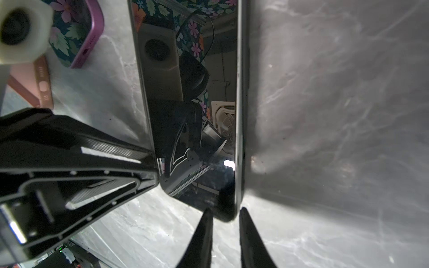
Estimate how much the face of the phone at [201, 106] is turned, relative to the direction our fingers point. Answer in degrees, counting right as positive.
-25
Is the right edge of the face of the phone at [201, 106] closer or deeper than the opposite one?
Closer.
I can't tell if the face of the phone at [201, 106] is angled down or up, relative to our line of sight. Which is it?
Down.
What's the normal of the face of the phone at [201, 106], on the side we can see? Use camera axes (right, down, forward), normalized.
x=-0.45, y=0.27, z=-0.85
